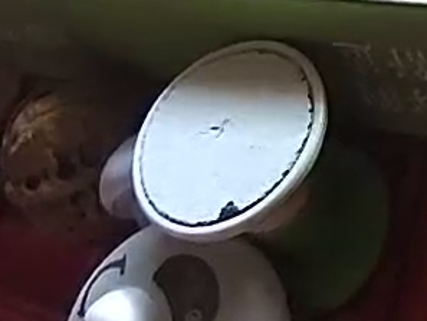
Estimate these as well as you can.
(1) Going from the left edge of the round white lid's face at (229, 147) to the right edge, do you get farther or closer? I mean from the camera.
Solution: Closer.
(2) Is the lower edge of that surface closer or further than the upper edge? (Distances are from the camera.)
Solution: Closer.
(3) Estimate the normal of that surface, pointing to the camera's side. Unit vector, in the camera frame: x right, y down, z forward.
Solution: [-0.50, -0.51, -0.70]
